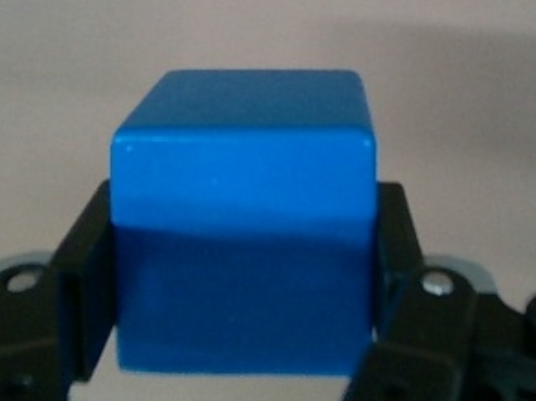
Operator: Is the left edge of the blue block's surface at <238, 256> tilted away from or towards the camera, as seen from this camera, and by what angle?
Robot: 5 degrees away from the camera
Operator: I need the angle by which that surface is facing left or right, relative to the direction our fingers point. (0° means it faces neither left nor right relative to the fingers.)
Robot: 1 degree left
